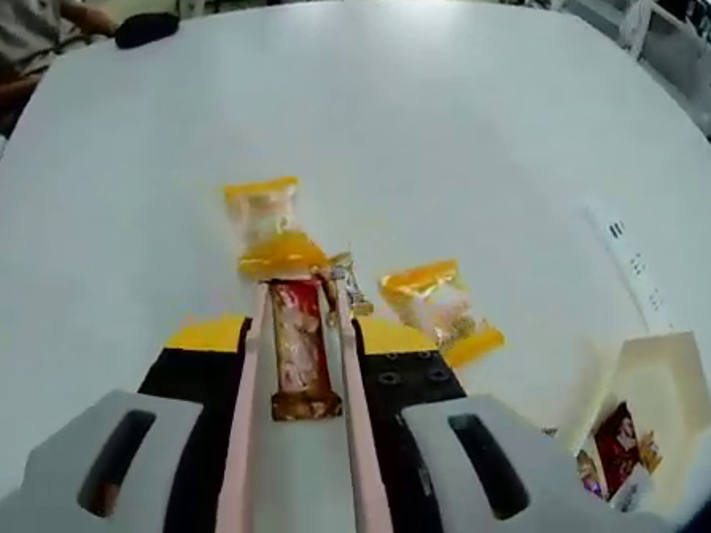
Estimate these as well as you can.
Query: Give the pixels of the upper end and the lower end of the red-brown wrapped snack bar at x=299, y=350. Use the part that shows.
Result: x=290, y=278 and x=308, y=420
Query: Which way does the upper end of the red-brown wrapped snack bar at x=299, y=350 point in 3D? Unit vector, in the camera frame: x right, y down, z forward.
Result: x=-0.20, y=-0.92, z=0.35
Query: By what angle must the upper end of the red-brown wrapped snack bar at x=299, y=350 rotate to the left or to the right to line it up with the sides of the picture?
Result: Turn it right by 7 degrees.
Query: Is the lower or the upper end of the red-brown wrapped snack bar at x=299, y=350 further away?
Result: Upper.
